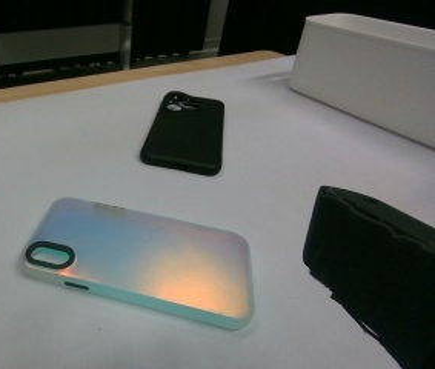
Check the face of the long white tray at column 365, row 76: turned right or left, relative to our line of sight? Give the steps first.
Normal (right, down, forward): x=-0.73, y=0.31, z=-0.61
Result: left
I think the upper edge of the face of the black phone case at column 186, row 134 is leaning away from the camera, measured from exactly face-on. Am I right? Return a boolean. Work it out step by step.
Normal (right, down, forward): x=0.23, y=-0.79, z=-0.57
Result: true
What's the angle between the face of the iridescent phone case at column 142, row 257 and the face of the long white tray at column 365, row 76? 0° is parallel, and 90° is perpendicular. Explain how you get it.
Normal (right, down, forward): x=0.23, y=-0.80, z=-0.56
Other normal: x=-0.73, y=0.31, z=-0.61
Result: 86°
